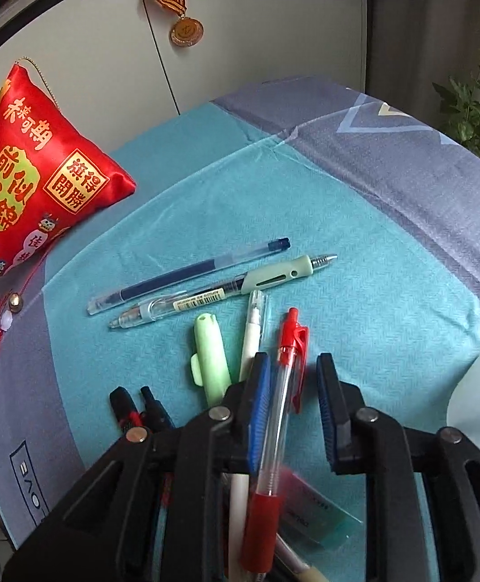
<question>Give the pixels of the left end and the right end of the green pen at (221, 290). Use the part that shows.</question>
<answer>(108, 325) and (337, 257)</answer>
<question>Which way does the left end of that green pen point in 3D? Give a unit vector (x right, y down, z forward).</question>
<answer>[-0.95, 0.28, 0.15]</answer>
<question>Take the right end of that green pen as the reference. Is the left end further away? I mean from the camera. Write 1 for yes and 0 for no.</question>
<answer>1</answer>
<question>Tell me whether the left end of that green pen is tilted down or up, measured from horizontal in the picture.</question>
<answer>down</answer>
